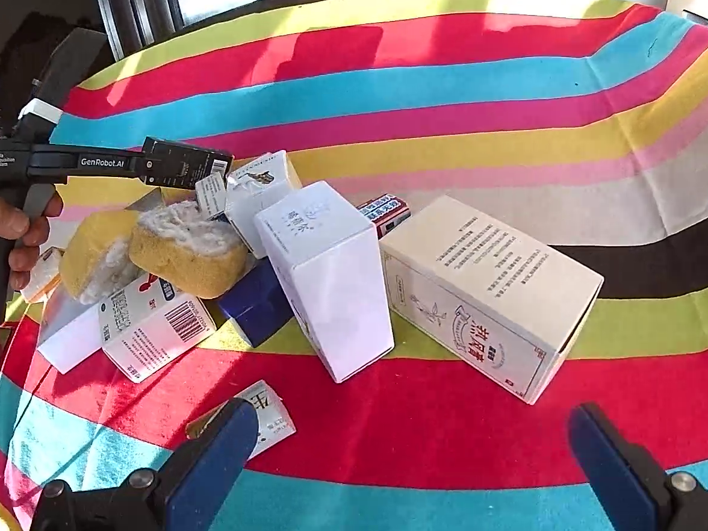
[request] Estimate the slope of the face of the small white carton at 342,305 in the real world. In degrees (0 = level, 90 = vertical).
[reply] 88 deg
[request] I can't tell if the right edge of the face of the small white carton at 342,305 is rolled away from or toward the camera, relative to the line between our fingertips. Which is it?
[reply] away
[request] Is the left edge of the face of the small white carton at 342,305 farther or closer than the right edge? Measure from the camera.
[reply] closer
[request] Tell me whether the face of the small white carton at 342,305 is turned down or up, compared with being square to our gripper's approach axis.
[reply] down
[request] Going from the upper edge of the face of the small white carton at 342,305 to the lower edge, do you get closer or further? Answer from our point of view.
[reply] further
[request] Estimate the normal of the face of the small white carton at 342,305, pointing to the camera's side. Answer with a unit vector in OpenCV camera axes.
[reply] [0.44, 0.56, -0.70]
